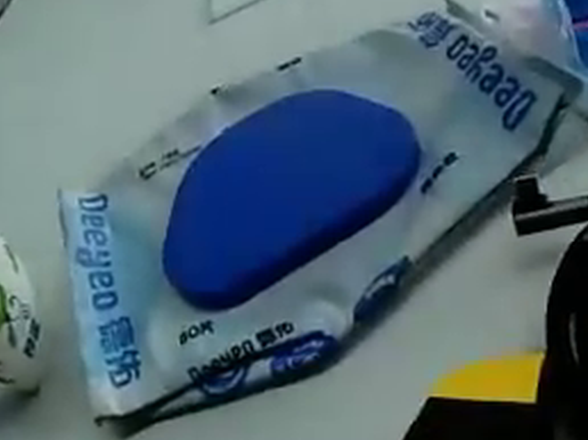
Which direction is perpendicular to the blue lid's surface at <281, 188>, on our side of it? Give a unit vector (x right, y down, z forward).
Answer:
[-0.37, -0.51, -0.78]
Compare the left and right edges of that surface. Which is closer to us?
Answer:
the right edge
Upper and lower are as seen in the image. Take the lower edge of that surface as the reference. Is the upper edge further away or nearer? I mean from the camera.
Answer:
further away
